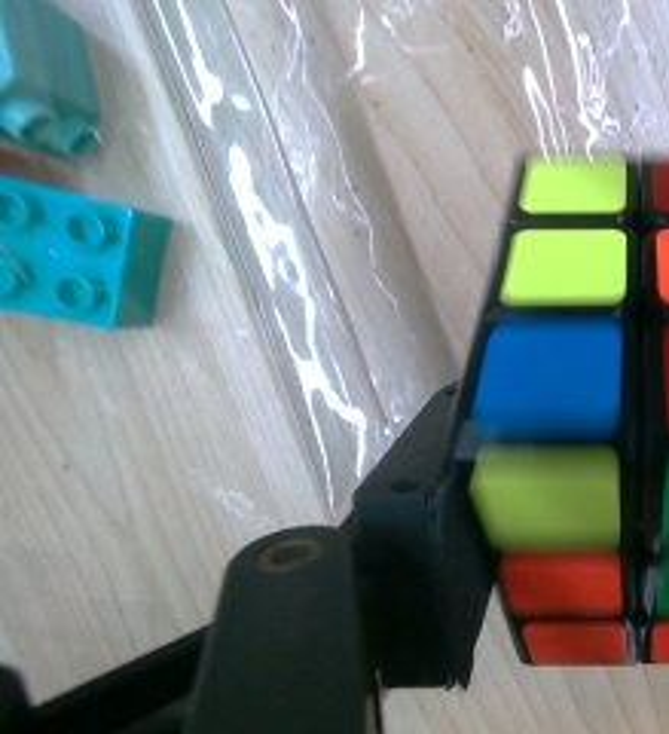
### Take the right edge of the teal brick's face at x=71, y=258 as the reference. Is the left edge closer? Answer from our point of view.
nope

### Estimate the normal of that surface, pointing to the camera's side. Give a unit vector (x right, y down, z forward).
(-0.20, 0.18, -0.96)

